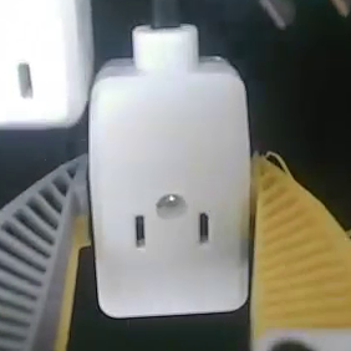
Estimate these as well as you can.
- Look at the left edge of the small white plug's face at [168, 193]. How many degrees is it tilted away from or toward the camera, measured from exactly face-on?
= away from the camera by 1 degree
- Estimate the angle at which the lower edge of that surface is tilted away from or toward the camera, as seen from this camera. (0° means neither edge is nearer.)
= away from the camera by 26 degrees
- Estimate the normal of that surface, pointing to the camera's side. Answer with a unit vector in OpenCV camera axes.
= [0.00, 0.41, -0.91]
